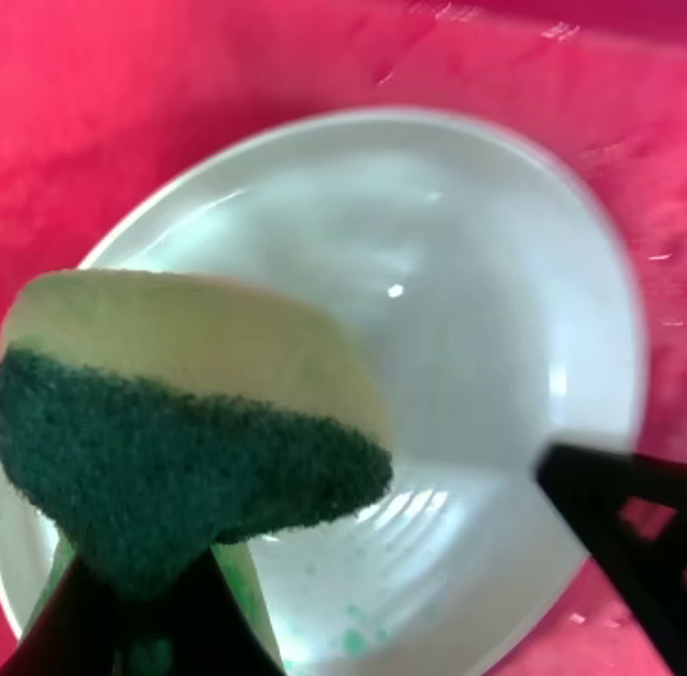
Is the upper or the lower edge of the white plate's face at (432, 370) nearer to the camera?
Upper
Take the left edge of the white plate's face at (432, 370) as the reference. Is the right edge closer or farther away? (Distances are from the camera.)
Farther away
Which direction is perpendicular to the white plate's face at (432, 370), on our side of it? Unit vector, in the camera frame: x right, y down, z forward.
x=0.50, y=0.31, z=-0.81
